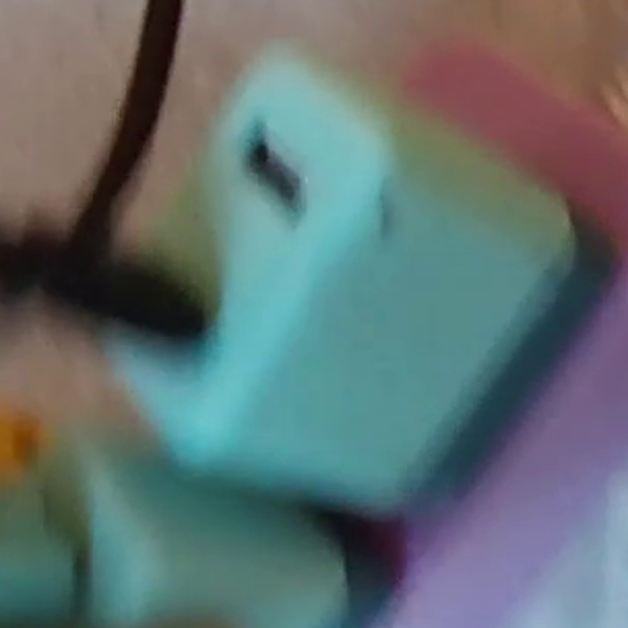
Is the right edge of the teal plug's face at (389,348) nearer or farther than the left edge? farther
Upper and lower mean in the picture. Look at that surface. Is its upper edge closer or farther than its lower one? closer
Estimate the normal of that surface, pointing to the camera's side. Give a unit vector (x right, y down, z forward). (0.45, 0.56, -0.70)
